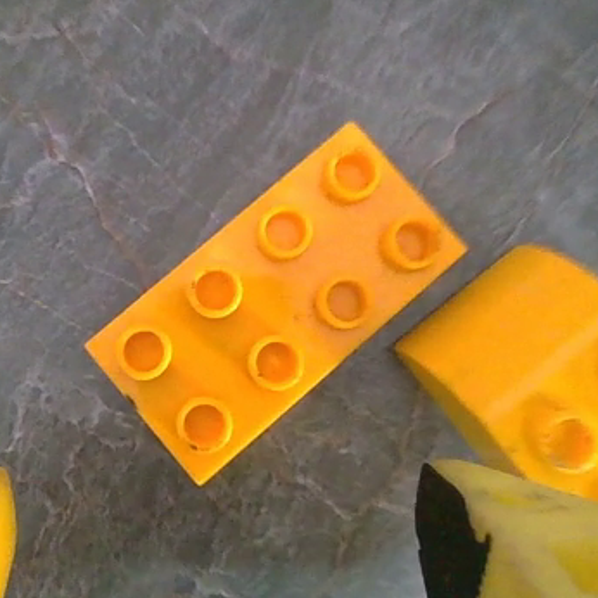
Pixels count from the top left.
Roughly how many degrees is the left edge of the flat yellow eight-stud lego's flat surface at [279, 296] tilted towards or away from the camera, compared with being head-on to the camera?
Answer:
Towards the camera by 7°.
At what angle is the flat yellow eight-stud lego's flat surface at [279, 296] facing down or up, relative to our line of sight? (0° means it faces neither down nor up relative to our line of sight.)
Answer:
Up by 4°.
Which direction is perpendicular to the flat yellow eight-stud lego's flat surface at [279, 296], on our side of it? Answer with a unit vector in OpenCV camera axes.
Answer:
(0.15, -0.07, -0.99)
